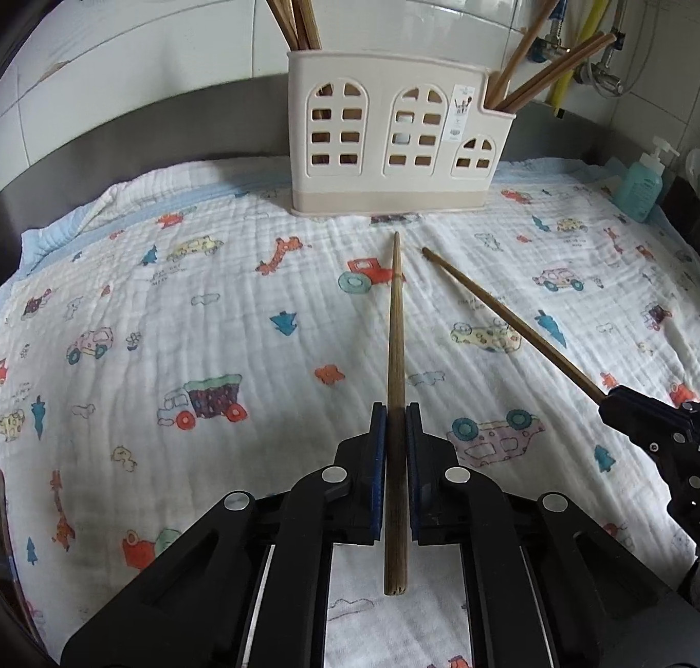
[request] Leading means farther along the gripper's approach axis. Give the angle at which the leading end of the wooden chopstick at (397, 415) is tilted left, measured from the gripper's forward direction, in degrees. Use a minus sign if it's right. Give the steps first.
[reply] Ends: upper (396, 232); lower (397, 595)
Axis, lower to upper (right, down, forward): x=0.11, y=-0.66, z=0.74
Fingers: x=0.13, y=-0.27, z=0.95
Result: 0
